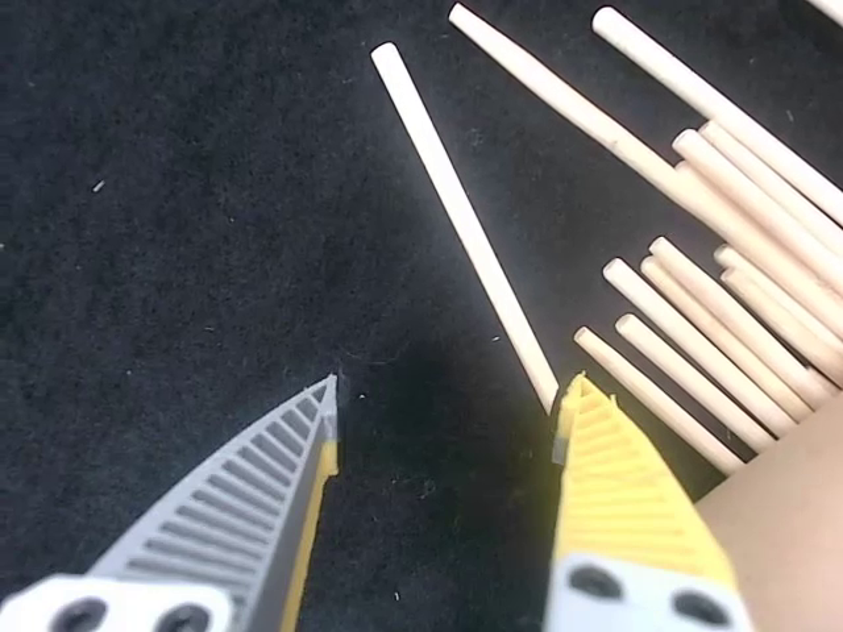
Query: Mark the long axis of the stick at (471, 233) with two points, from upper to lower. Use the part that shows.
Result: (381, 46) and (557, 408)
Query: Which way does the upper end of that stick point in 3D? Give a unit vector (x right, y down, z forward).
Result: (-0.45, -0.89, -0.09)
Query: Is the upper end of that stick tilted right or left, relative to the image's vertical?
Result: Left.
